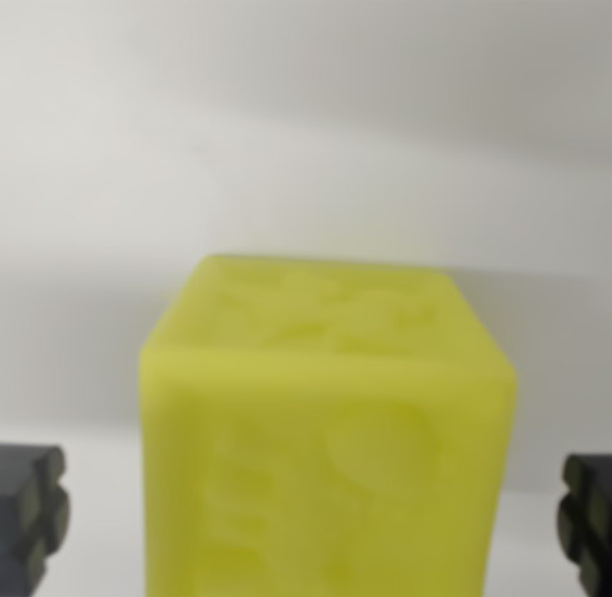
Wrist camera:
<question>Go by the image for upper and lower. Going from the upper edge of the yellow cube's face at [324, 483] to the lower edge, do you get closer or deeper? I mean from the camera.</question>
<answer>Deeper.</answer>
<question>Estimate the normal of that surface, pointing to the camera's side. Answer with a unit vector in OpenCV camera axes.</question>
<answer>x=-0.01, y=0.26, z=-0.96</answer>
